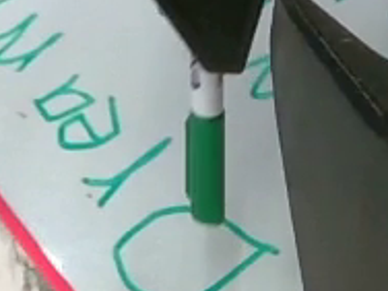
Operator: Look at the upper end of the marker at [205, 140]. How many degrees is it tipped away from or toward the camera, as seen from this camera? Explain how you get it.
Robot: Ends: upper [206, 60]; lower [205, 223]
Axis, lower to upper (right, down, forward): [0.00, -0.74, -0.67]
Result: 42° toward the camera.
